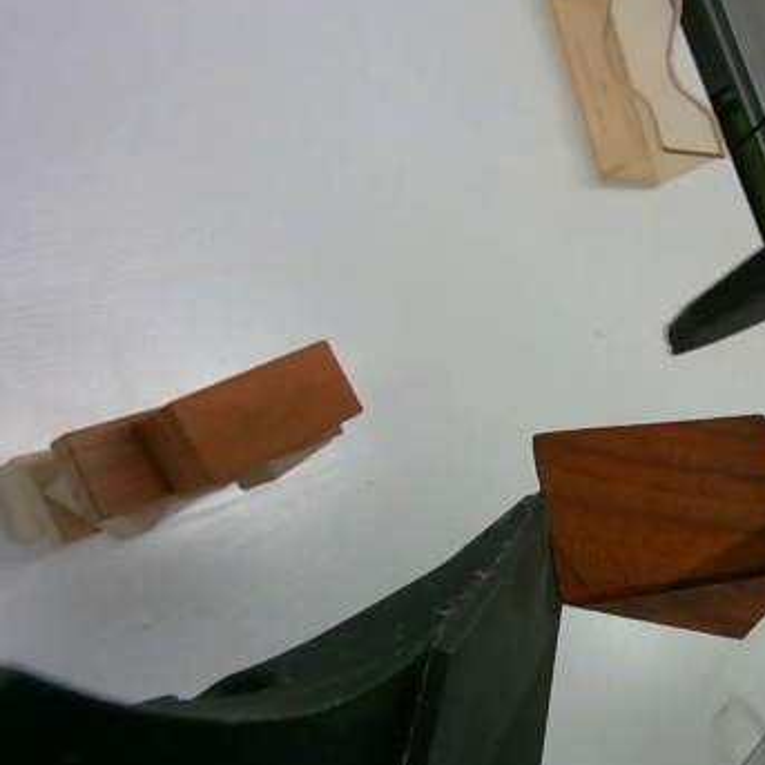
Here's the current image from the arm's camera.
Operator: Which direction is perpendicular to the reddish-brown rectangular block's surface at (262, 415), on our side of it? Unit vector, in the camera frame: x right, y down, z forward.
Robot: x=0.54, y=-0.23, z=-0.81
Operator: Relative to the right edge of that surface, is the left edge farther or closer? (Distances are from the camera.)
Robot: closer
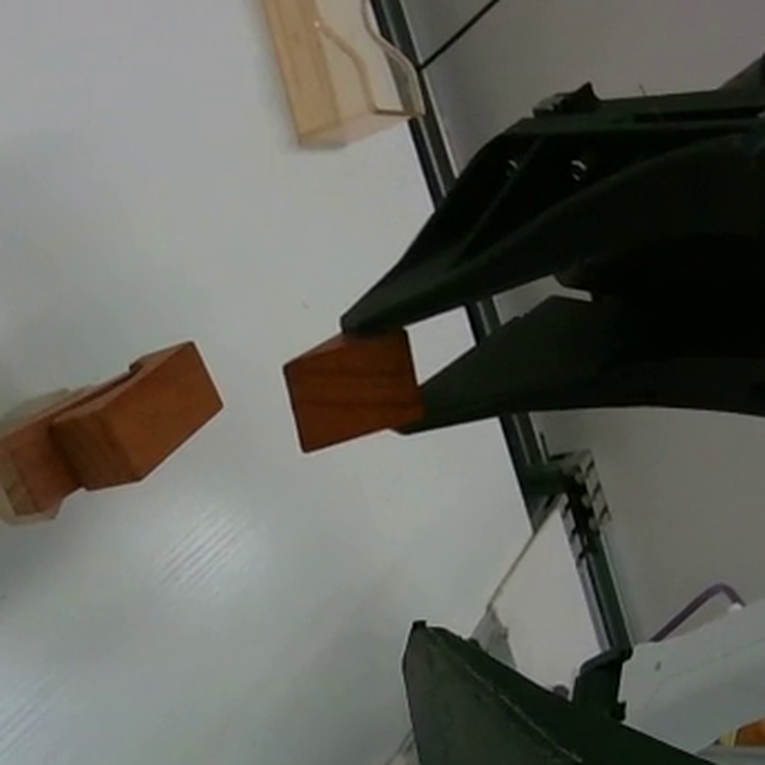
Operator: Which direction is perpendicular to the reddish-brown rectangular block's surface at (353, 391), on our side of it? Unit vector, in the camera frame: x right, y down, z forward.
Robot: x=0.43, y=0.13, z=-0.89
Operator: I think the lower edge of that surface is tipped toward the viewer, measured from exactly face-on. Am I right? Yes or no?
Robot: no
